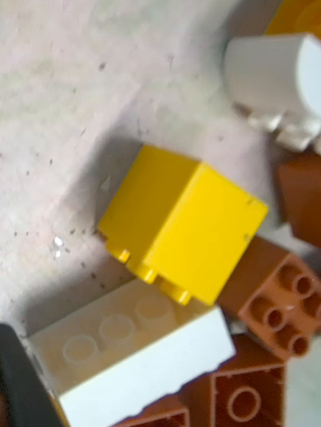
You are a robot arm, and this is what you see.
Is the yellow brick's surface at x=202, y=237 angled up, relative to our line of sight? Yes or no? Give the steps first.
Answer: Normal (right, down, forward): (0.53, 0.34, -0.78)
Result: No.
